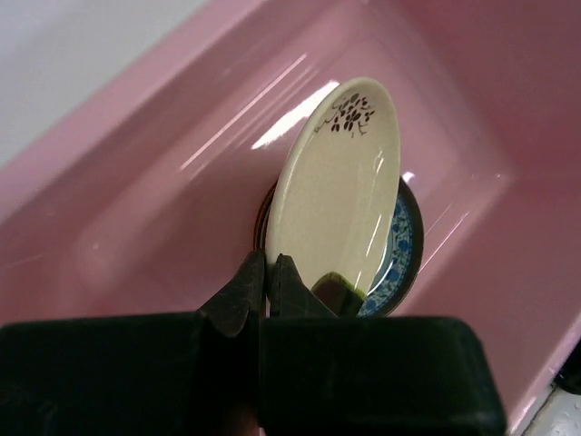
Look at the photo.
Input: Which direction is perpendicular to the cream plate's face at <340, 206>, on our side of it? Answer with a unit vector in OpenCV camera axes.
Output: [0.59, 0.23, -0.77]
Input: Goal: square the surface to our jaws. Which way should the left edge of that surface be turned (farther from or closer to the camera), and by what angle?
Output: Turn it 37° farther from the camera.
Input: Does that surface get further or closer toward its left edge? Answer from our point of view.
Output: Closer.
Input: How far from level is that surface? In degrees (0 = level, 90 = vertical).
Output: 22°.
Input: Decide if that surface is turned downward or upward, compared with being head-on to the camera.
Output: Down.
